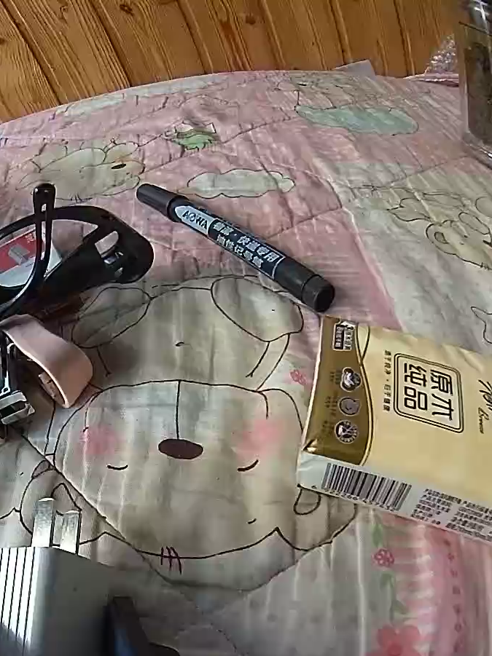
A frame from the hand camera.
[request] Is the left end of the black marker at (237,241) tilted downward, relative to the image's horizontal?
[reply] Nope
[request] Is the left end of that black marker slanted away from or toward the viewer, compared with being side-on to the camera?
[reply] Away
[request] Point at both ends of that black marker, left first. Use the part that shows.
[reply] (136,188) and (331,305)
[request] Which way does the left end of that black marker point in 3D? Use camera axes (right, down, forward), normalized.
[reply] x=-0.63, y=-0.52, z=0.57
